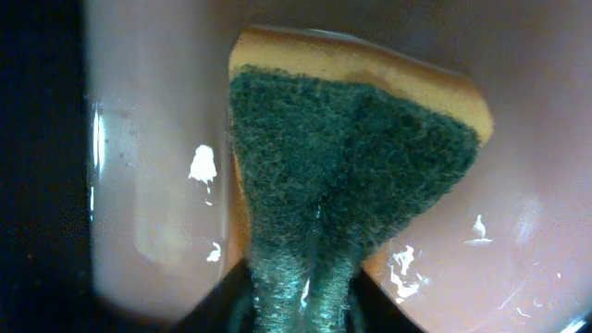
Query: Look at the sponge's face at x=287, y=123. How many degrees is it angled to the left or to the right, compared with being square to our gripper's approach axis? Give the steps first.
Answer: Normal (right, down, forward): (-0.10, 0.40, -0.91)
Fingers: (0.01, -0.44, 0.90)
Result: Left by 5 deg
